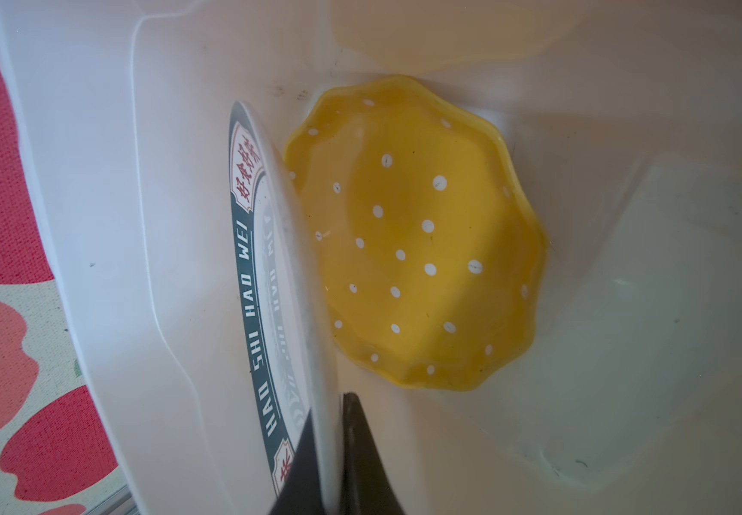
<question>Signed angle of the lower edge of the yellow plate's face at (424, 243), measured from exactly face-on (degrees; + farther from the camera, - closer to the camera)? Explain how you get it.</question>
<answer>Normal (right, down, forward): x=-0.54, y=0.32, z=-0.78
Result: 18</answer>
